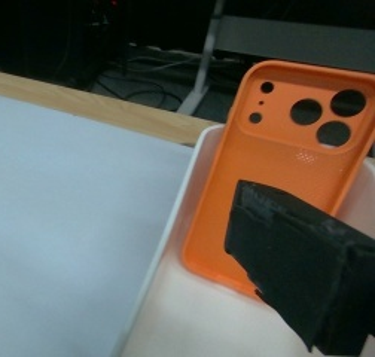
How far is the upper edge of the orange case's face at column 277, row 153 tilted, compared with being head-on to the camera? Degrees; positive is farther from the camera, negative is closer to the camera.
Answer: -4
